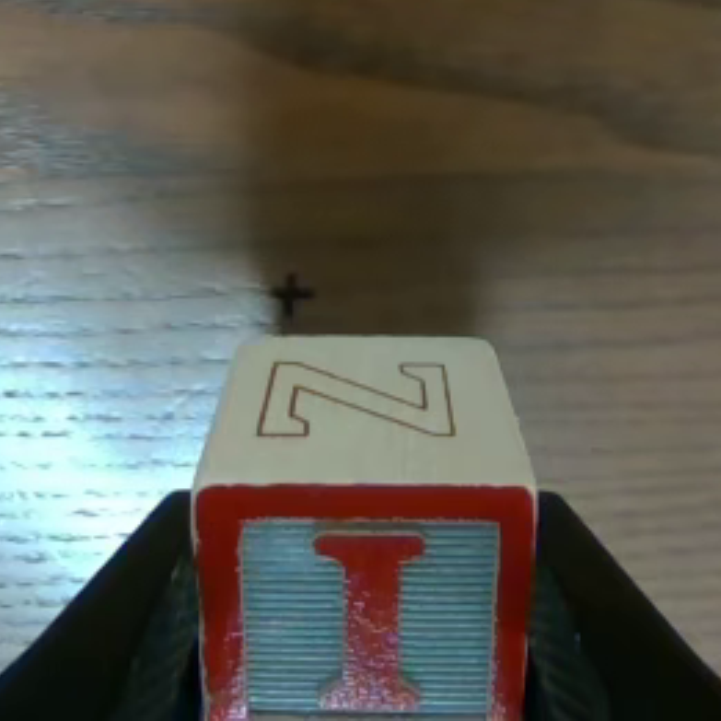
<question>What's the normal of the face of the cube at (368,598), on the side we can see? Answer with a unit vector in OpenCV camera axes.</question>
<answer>(0.01, 0.30, -0.96)</answer>
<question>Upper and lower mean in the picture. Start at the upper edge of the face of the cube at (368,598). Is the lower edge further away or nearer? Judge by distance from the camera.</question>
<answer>Further away.</answer>
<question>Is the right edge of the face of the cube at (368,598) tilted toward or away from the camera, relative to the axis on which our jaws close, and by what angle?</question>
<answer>0 deg.</answer>
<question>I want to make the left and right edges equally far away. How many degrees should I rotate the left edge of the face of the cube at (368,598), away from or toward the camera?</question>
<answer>Turn it 1 deg away from the camera.</answer>
